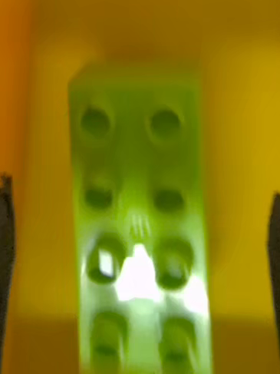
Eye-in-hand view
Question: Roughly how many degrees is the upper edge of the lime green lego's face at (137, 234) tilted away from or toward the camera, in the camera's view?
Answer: Toward the camera by 21 deg.

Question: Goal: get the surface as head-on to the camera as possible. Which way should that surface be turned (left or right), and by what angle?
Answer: Turn it right by 5 deg.

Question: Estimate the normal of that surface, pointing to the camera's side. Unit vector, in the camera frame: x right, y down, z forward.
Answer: (-0.08, 0.29, -0.95)

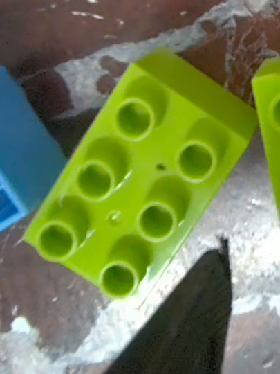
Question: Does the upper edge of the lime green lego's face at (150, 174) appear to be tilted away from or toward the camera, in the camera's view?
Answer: Toward the camera.

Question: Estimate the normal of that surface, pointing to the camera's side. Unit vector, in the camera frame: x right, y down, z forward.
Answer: (-0.35, 0.41, -0.84)

